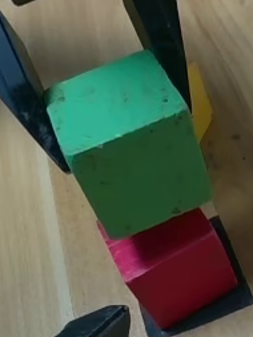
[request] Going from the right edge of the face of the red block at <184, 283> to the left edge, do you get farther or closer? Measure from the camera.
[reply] closer
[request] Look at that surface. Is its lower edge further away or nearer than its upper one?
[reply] further away
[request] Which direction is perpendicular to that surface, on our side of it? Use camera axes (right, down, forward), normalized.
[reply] (0.28, 0.48, -0.83)
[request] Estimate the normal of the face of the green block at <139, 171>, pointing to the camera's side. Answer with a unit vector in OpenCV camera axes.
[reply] (0.18, 0.52, -0.84)
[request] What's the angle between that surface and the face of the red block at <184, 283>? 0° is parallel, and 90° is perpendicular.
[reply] 6 degrees
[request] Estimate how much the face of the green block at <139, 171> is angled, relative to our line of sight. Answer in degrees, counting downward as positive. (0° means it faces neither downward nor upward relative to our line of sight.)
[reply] 32
